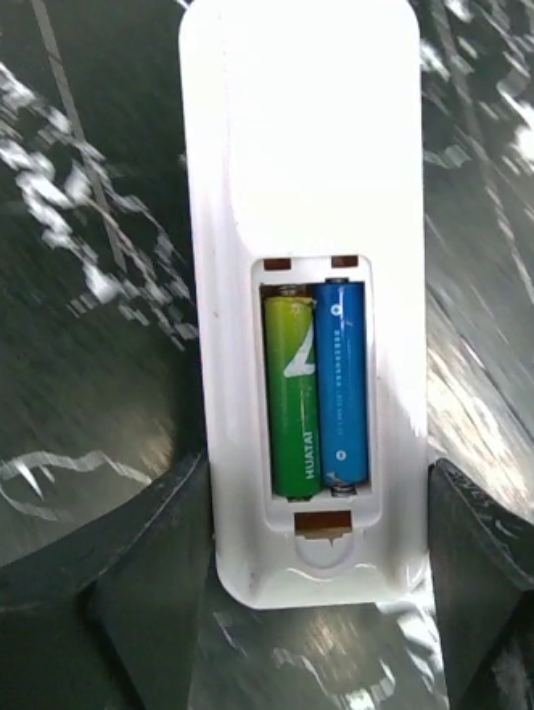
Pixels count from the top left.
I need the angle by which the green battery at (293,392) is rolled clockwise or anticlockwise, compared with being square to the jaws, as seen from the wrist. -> anticlockwise by 4 degrees
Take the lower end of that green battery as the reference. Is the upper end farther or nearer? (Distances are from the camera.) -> nearer
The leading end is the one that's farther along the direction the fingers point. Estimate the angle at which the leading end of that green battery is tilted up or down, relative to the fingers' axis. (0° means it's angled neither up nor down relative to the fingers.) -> up by 49 degrees
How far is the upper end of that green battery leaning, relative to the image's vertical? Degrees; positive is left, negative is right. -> 3
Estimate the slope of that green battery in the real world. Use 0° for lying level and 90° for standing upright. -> 0 degrees
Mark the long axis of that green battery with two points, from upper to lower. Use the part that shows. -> (288,286) and (298,497)
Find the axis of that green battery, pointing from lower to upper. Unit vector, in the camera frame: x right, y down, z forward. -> [-0.05, -0.99, -0.09]
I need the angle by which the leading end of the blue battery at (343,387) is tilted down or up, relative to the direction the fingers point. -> up by 49 degrees
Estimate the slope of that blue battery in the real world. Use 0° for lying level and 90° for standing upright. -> 0 degrees
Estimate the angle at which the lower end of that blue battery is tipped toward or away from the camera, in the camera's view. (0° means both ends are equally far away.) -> away from the camera by 9 degrees
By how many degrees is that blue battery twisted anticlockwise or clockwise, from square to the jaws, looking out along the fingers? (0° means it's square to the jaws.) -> anticlockwise by 4 degrees
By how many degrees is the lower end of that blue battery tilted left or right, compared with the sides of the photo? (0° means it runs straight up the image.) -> right by 2 degrees
